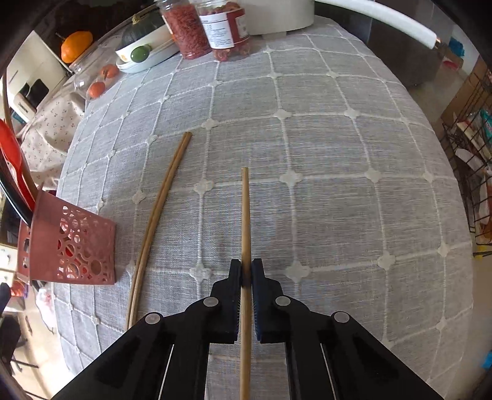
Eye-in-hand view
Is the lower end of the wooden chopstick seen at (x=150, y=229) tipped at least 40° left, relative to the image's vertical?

No.

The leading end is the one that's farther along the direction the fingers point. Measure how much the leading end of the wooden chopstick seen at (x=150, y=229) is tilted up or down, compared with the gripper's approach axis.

Up by 63°.

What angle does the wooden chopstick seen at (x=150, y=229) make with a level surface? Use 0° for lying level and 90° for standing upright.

1°.

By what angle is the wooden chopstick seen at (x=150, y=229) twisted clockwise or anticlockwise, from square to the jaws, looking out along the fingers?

Clockwise by 17°.

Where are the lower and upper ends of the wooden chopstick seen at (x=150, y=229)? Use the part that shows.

(x=129, y=330) and (x=189, y=132)

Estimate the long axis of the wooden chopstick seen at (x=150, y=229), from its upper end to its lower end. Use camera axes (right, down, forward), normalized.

(-0.26, 0.92, -0.28)

